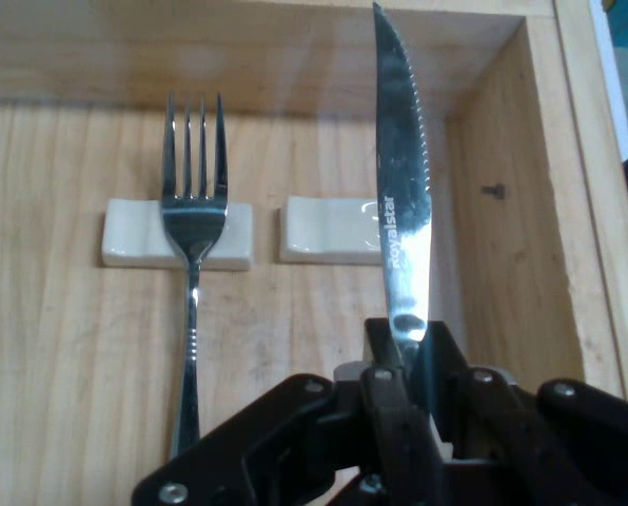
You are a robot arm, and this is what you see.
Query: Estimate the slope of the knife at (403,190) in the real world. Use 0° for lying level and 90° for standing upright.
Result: 7°
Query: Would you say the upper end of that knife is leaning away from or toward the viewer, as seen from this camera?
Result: away
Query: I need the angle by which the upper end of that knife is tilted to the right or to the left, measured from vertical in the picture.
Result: 4° left
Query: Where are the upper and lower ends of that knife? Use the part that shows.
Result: (391,1) and (416,369)
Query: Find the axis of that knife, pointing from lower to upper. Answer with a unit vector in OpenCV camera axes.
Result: x=-0.03, y=-0.97, z=0.22
